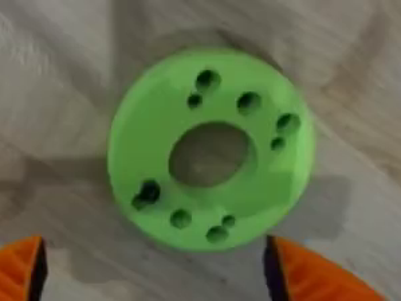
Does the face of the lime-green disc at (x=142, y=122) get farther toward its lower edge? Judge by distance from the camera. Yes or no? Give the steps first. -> Normal (right, down, forward): (0.15, 0.36, -0.92)
Result: Yes
